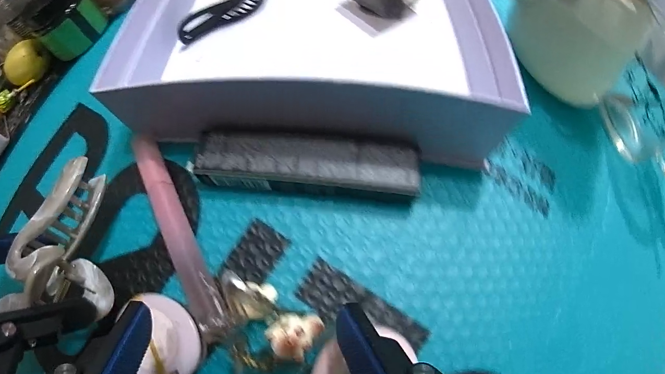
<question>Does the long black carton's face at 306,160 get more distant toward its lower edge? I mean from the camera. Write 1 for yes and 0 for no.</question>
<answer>0</answer>
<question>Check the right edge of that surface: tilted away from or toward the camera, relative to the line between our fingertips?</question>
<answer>toward the camera</answer>
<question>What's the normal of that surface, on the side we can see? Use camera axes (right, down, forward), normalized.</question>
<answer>[-0.01, -0.33, -0.94]</answer>
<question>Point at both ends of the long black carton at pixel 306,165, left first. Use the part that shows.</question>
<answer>191,157 and 420,178</answer>
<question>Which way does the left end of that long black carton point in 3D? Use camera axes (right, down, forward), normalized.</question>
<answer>[-0.99, -0.10, 0.04]</answer>
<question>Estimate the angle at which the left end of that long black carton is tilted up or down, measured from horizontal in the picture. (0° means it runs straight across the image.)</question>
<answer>up by 5°</answer>
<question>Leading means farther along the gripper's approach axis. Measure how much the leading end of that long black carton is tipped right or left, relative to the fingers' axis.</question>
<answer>left by 71°</answer>
